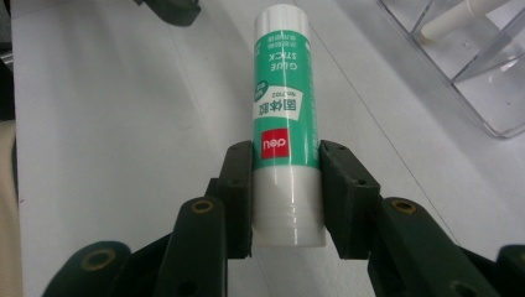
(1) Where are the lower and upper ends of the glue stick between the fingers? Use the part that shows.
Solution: (290, 245) and (280, 5)
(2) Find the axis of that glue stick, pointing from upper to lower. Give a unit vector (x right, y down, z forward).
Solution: x=0.01, y=0.95, z=-0.32
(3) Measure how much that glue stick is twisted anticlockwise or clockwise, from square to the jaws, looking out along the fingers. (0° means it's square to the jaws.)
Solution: 1° anticlockwise
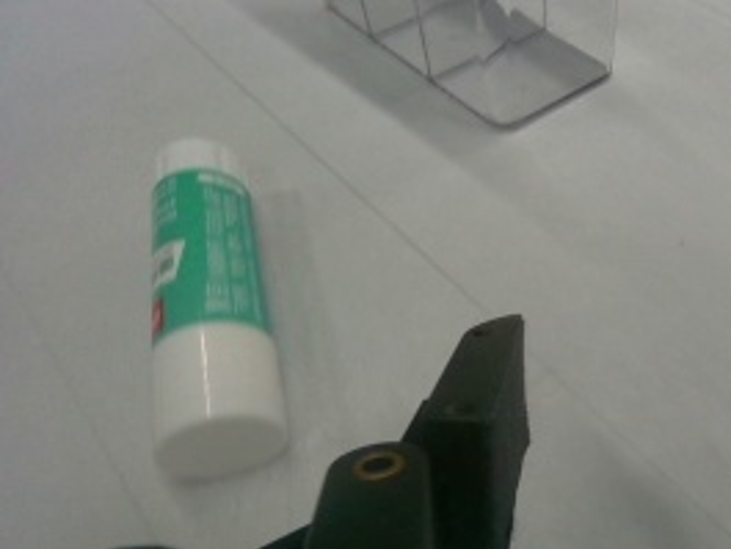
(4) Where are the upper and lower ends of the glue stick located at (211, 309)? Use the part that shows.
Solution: (192, 138) and (229, 473)
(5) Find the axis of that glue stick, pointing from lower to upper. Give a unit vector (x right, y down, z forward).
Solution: x=-0.19, y=-0.72, z=0.67
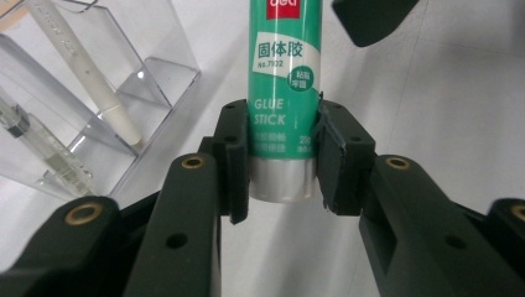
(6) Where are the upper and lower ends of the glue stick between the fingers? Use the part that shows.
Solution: (286, 0) and (282, 202)
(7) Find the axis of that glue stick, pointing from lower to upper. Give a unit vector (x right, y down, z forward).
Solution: x=0.02, y=-1.00, z=-0.08
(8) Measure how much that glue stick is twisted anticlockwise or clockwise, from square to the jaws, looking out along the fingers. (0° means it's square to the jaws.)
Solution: 1° clockwise
